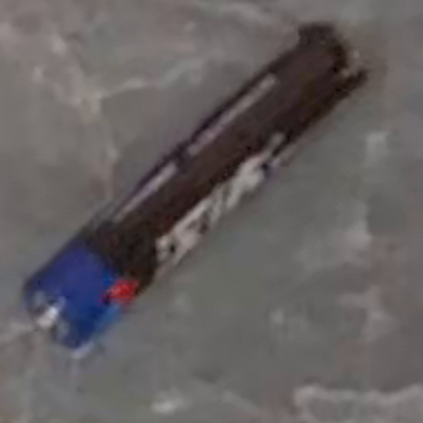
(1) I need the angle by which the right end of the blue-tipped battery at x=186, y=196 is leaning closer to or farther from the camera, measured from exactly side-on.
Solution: Farther by 24°.
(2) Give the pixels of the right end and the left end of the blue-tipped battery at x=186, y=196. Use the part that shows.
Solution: x=346, y=41 and x=43, y=334
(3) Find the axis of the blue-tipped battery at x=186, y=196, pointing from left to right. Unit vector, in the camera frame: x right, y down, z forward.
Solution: x=0.66, y=-0.63, z=0.41
